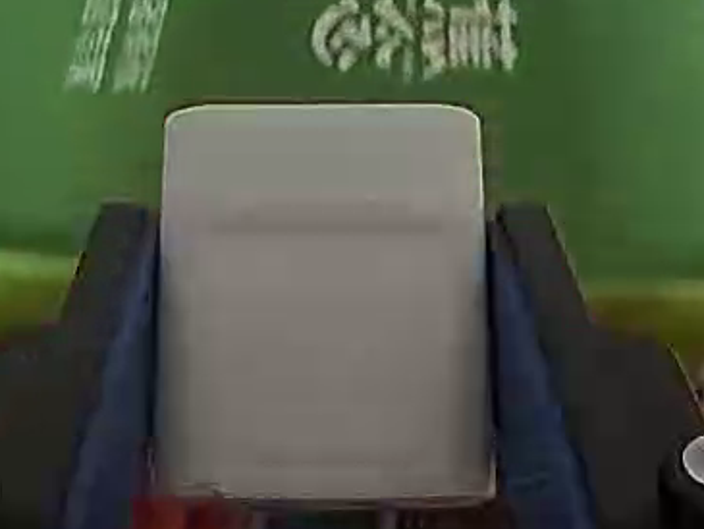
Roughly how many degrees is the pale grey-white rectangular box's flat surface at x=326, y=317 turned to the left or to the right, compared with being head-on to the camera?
to the left by 3°
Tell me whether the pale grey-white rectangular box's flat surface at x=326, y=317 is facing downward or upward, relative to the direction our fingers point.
upward
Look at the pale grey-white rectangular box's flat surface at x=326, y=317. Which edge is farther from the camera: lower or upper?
the upper edge
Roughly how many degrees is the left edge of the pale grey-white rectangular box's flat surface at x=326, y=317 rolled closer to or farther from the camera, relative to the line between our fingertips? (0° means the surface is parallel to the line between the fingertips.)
farther from the camera by 4°
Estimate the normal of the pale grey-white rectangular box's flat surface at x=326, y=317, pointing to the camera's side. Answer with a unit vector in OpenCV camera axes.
(-0.03, -0.25, -0.97)
